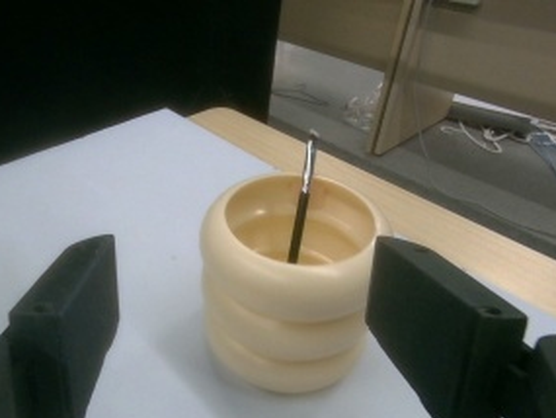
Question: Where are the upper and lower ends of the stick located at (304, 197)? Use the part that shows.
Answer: (315, 130) and (292, 263)

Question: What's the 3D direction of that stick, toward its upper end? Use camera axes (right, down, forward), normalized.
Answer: (0.16, -0.99, 0.01)

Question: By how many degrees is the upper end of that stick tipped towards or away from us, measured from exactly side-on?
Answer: Away by 3 degrees

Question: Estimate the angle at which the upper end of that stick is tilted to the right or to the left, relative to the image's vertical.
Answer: Right by 10 degrees

